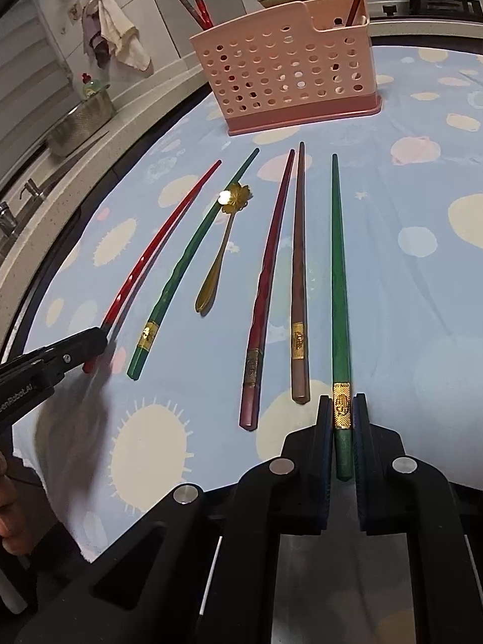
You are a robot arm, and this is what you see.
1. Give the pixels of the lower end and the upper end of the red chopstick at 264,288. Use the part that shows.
248,430 and 292,149
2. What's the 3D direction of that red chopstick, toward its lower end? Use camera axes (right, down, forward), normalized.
[-0.15, 0.86, -0.49]
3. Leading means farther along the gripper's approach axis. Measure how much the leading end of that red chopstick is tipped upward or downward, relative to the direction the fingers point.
Up by 46 degrees
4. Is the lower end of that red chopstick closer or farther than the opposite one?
Closer
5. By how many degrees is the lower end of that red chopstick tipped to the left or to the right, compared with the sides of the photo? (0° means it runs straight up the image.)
Left by 9 degrees
